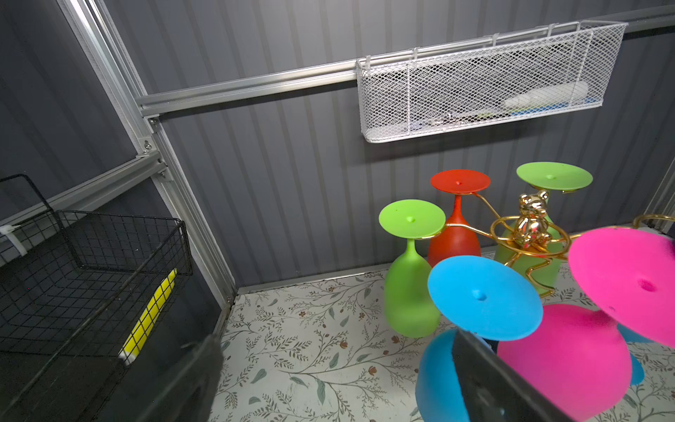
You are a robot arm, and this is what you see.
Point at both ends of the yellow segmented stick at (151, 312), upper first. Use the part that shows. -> (175, 268) and (123, 364)
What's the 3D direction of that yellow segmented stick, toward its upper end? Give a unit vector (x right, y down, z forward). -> [-0.17, -0.50, 0.85]
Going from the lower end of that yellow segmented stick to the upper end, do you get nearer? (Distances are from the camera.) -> no
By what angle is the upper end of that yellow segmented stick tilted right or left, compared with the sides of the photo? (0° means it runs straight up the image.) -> right by 29°
